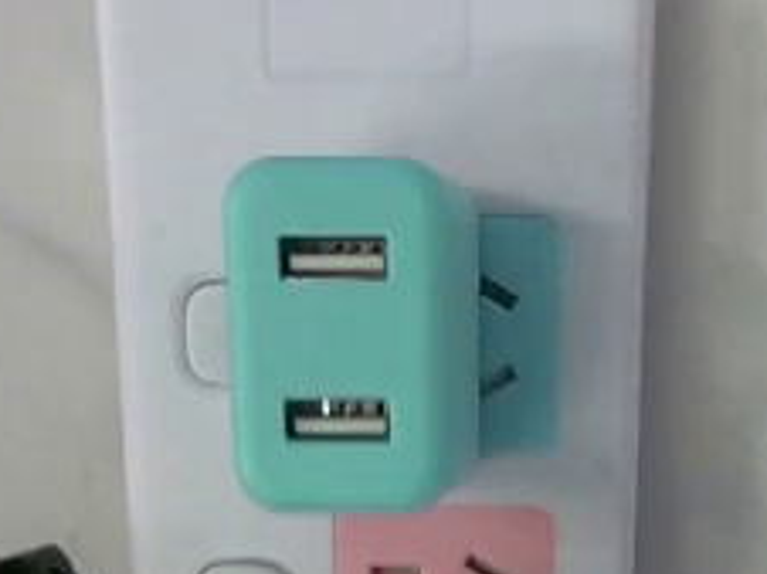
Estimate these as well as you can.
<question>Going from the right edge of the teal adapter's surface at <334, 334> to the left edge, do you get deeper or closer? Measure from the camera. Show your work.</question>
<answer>Normal (right, down, forward): x=-0.14, y=-0.01, z=-0.99
Result: Deeper</answer>
